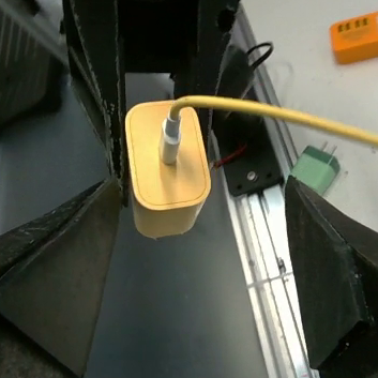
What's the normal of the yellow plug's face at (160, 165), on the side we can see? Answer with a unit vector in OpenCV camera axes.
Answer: x=0.10, y=-0.34, z=-0.94
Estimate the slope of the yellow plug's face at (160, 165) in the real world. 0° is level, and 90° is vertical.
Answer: 34°
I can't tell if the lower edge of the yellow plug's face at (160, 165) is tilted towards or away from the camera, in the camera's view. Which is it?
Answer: towards the camera
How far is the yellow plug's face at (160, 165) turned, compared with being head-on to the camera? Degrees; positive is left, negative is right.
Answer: -3
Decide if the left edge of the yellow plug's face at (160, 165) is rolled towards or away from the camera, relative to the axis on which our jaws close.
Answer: towards the camera
